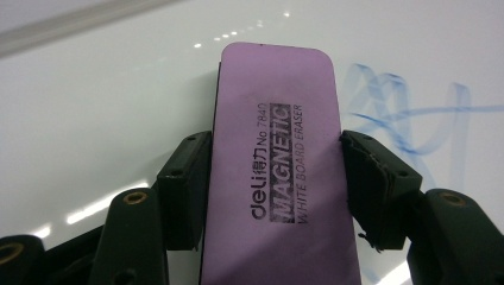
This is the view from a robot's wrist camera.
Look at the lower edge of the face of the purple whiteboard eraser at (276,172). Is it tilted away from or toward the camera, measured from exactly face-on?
toward

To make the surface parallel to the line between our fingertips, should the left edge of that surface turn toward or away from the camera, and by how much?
turn it 6 degrees away from the camera

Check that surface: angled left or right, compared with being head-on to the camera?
right

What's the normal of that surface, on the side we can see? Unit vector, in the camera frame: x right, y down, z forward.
[0.10, -0.38, -0.92]

